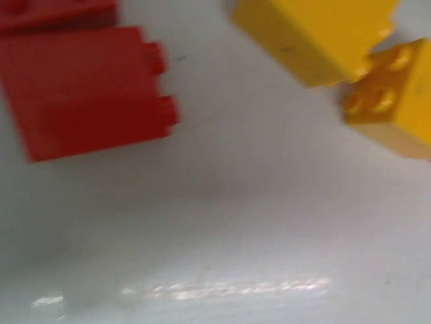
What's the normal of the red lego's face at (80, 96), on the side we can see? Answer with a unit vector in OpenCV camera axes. x=0.23, y=0.07, z=-0.97
